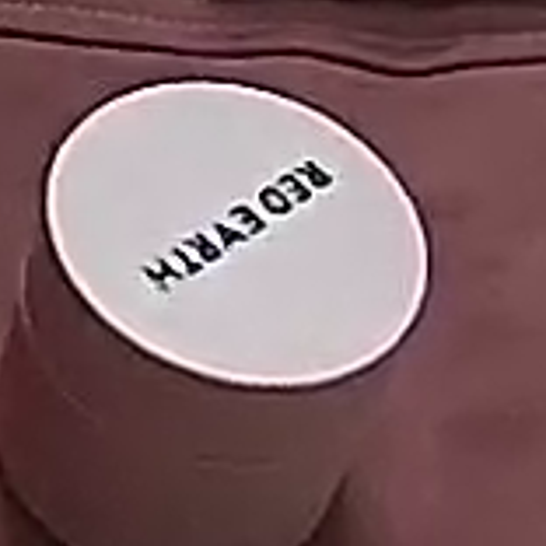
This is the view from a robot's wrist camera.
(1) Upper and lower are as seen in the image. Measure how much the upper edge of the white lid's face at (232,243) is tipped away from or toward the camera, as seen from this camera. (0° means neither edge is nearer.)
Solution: Away by 41°.
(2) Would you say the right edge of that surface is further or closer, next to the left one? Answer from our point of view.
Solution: Further.
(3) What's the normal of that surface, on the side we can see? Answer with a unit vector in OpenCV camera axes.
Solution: x=0.26, y=-0.63, z=-0.73
